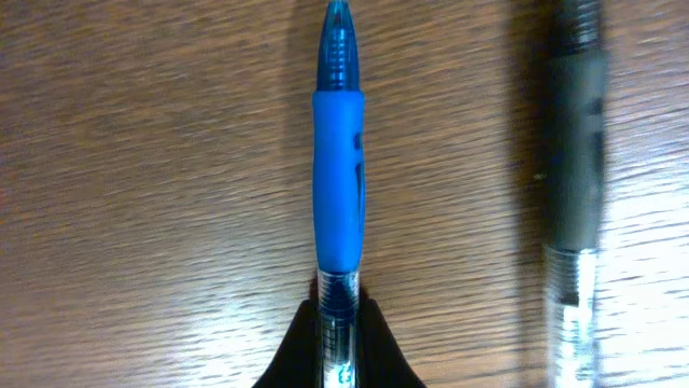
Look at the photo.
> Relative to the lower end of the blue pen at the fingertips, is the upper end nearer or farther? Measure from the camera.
nearer
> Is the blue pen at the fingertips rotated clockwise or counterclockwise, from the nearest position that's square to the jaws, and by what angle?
0°
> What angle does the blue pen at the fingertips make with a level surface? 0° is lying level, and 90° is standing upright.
6°
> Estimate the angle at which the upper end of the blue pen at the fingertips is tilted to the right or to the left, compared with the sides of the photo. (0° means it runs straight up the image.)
0°
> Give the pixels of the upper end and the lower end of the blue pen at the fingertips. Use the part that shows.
[339, 0] and [338, 387]
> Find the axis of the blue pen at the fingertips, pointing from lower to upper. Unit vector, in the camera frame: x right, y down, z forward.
(0.00, -0.98, -0.21)
